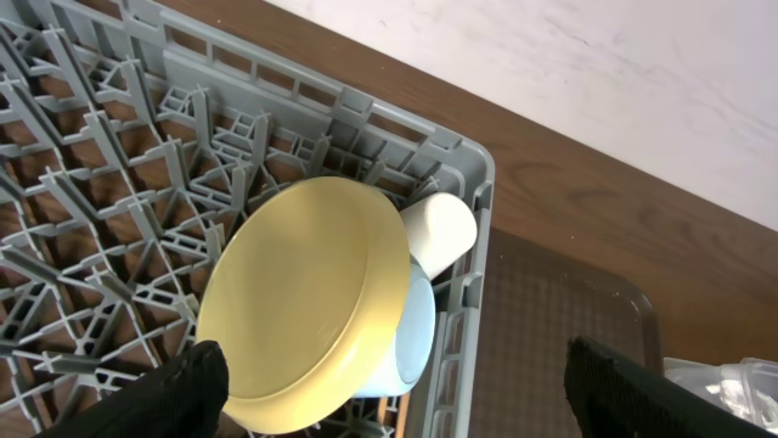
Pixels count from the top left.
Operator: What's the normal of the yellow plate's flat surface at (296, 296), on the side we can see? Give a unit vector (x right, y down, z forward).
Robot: (-0.51, -0.47, -0.72)
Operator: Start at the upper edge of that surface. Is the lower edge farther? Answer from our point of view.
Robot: Nope.
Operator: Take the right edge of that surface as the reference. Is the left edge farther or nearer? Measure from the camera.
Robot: Farther.
